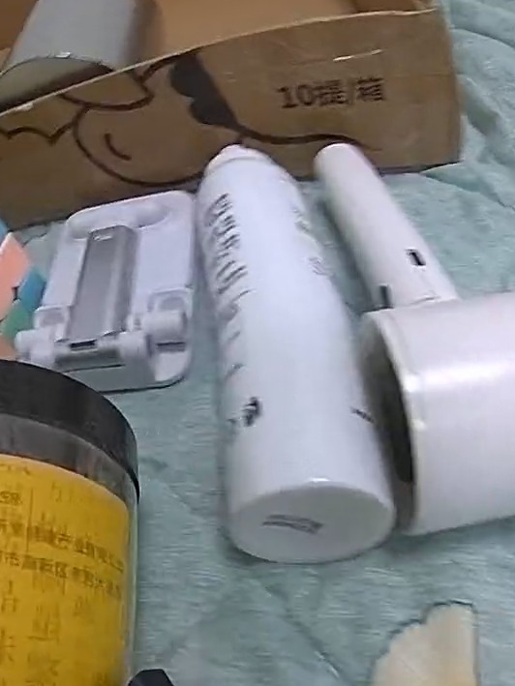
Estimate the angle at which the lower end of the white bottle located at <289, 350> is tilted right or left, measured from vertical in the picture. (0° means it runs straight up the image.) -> right by 13°
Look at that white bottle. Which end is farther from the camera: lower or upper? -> upper
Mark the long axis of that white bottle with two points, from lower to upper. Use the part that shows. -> <321, 561> and <227, 147>
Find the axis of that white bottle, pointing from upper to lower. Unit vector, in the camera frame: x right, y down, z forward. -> x=0.12, y=0.73, z=-0.68
